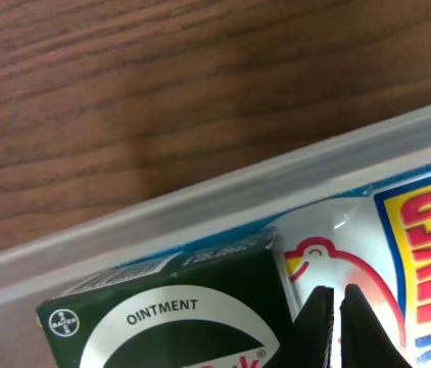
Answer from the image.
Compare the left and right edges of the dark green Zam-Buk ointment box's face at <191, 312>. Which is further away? left
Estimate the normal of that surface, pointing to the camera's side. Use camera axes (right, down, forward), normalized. [-0.35, 0.05, -0.94]
